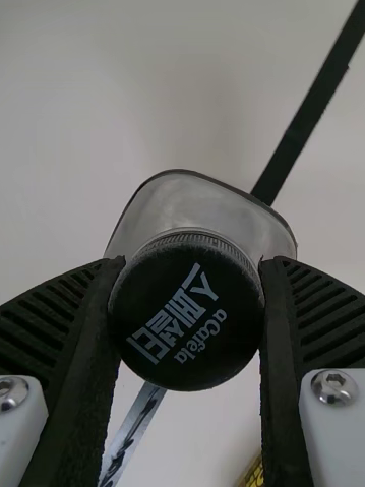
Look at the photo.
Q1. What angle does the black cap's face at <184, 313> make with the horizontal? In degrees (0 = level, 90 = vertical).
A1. 12 deg.

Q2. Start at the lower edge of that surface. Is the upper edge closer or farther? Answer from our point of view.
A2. Closer.

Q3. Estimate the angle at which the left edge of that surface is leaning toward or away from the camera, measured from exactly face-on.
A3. Away from the camera by 7 deg.

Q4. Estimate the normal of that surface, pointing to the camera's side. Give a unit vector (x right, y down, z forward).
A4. (-0.12, 0.21, -0.97)

